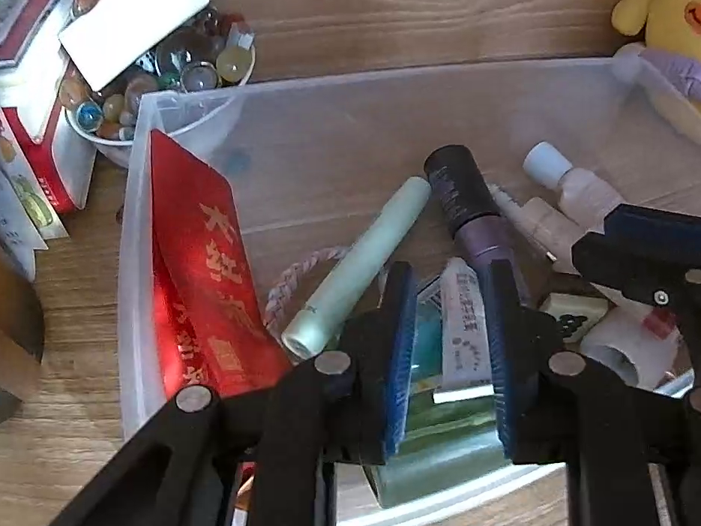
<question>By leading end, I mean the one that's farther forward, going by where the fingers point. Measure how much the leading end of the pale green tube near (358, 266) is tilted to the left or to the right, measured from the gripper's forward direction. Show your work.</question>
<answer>Ends: upper (424, 178); lower (293, 354)
Axis, lower to upper (right, down, forward): x=0.51, y=-0.66, z=0.55
Fingers: x=0.20, y=-0.47, z=0.86
Result: 22 deg to the right</answer>
